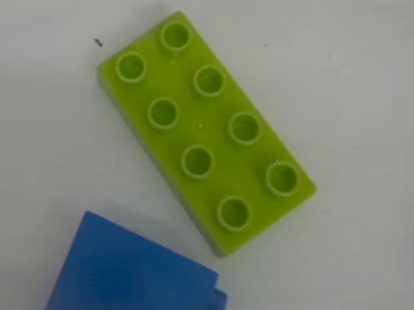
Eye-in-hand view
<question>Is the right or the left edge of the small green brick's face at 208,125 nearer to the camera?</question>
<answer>The left edge.</answer>
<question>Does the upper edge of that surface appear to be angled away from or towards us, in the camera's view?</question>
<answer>Away from us.</answer>
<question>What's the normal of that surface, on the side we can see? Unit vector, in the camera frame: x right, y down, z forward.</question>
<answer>[0.14, -0.23, -0.96]</answer>
